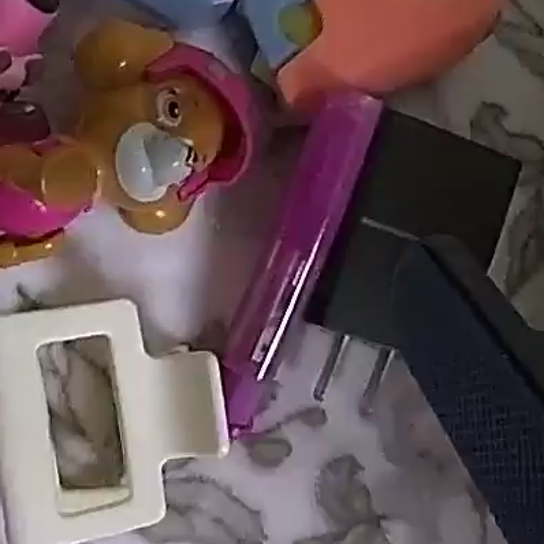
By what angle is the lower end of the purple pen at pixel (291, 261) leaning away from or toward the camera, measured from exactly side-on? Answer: Away by 6°.
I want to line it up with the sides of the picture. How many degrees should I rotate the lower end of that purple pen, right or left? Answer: Turn it right by 22°.
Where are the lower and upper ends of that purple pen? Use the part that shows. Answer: (217, 425) and (356, 91)
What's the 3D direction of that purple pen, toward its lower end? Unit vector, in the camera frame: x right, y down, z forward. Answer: x=-0.37, y=0.92, z=0.12
